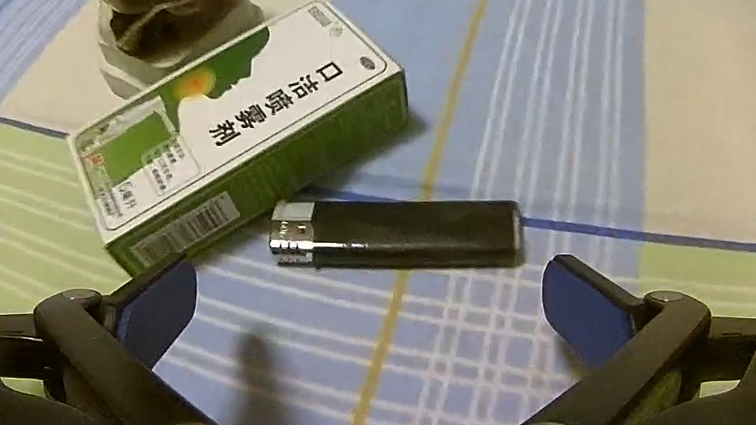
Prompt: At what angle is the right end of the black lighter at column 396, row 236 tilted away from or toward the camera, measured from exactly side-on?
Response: 5 degrees toward.

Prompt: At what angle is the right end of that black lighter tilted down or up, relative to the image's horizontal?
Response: 0 degrees.

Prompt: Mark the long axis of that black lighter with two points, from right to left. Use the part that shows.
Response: column 523, row 234 and column 268, row 234

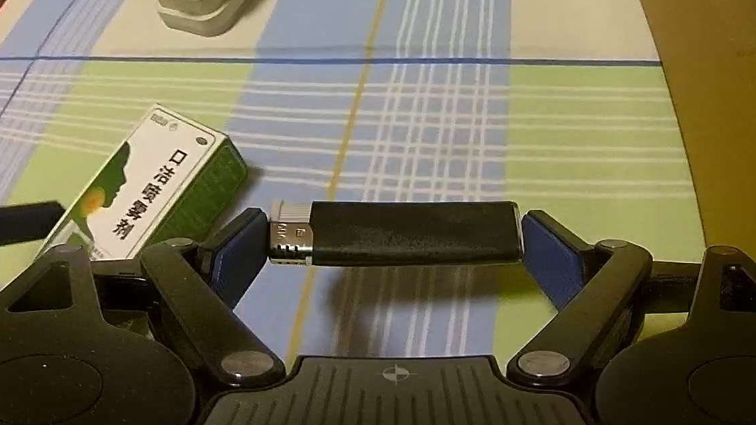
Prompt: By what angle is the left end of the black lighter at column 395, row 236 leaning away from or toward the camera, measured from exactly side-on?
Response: 2 degrees toward.

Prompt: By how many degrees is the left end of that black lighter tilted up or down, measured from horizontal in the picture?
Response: 1 degree down.

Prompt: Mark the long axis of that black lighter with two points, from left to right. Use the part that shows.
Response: column 268, row 235 and column 522, row 230

